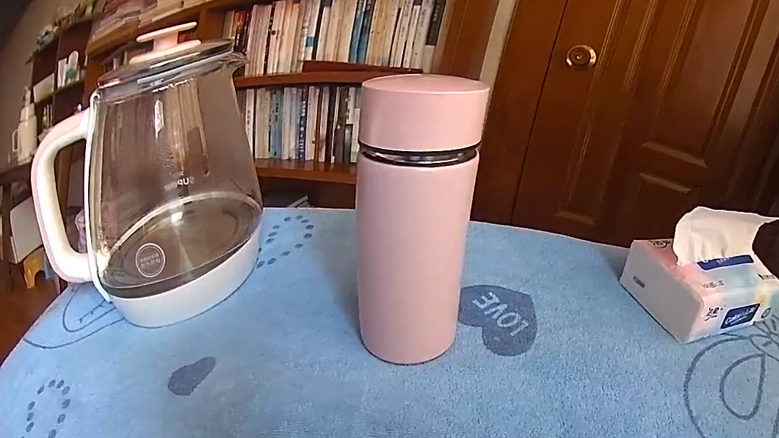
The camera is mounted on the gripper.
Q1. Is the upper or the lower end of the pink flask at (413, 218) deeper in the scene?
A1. Lower.

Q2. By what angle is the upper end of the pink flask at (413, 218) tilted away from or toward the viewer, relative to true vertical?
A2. 0 deg.

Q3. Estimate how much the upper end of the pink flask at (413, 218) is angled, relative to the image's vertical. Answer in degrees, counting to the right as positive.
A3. 3

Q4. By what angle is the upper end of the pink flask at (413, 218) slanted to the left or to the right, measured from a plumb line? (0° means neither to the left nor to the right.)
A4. 1 deg left.

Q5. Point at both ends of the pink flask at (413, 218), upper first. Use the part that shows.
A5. (428, 74) and (411, 363)

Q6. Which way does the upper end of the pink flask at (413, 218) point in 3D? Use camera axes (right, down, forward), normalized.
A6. x=-0.01, y=-0.90, z=-0.43

